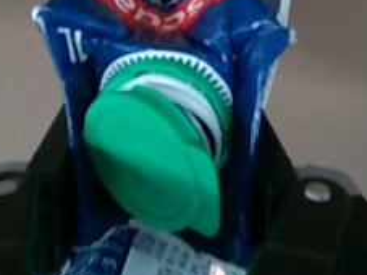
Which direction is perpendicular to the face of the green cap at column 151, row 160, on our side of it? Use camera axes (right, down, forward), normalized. x=-0.46, y=0.43, z=-0.77
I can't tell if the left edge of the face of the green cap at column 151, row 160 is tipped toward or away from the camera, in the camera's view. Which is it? Away from the camera.
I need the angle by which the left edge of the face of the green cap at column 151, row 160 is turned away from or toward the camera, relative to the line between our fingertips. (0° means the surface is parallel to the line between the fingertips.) 26 degrees away from the camera.
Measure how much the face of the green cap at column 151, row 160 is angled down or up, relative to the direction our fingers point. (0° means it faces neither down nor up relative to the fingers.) 2 degrees down.
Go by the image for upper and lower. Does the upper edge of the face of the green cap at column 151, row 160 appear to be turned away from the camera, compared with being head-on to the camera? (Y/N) N
